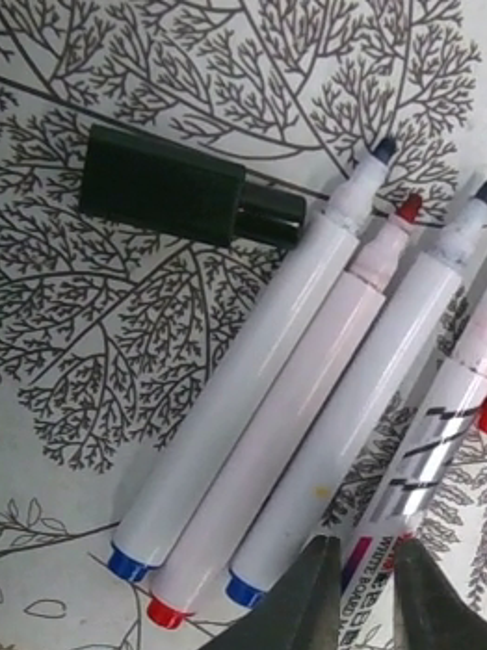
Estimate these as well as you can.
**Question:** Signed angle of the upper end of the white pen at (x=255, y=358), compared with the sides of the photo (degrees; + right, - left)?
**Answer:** 32

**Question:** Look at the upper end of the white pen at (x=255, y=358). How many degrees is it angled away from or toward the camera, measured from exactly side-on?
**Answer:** toward the camera by 7 degrees

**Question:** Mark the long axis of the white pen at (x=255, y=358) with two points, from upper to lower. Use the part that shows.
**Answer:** (x=392, y=139) and (x=120, y=577)

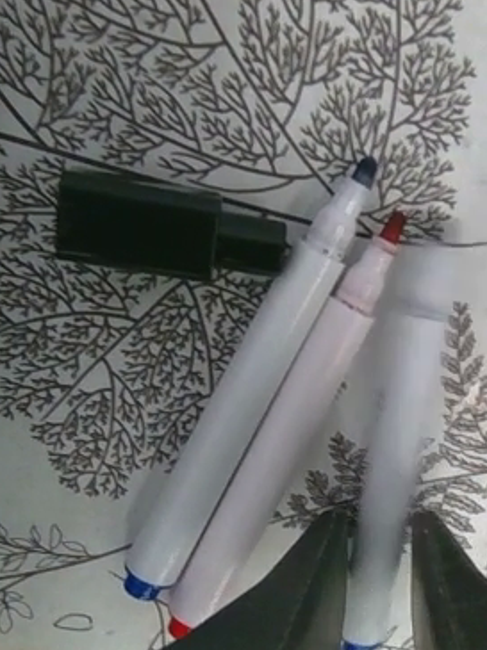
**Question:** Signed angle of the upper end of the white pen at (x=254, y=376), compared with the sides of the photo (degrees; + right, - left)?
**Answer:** 29

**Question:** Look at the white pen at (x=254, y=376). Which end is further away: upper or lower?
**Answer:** the lower end

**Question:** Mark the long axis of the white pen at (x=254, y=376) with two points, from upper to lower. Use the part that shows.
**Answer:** (x=373, y=160) and (x=134, y=596)

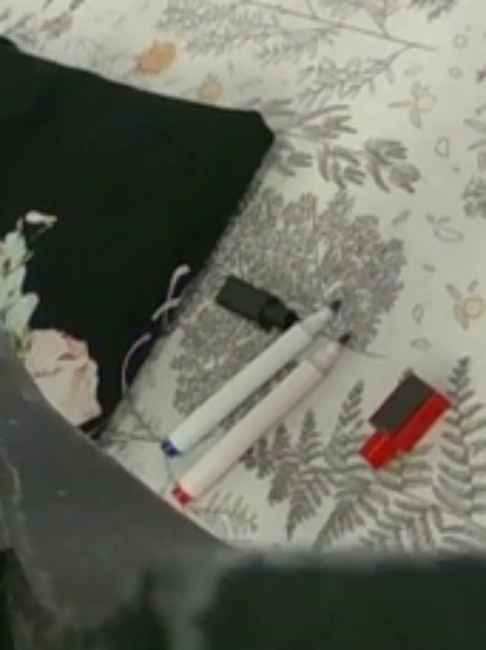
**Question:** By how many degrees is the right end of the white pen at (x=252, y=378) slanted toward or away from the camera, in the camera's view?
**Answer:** toward the camera by 6 degrees

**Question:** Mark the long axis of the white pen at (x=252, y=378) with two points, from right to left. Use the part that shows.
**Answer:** (x=339, y=302) and (x=166, y=453)

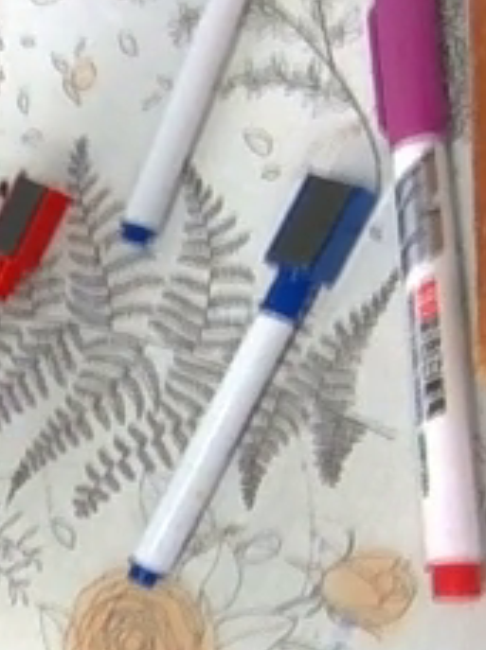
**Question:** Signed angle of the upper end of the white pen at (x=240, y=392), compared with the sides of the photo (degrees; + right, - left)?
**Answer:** 27

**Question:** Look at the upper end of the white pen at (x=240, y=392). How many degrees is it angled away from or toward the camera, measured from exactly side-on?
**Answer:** toward the camera by 4 degrees

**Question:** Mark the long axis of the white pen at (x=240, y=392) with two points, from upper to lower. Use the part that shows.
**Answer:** (x=347, y=183) and (x=140, y=584)

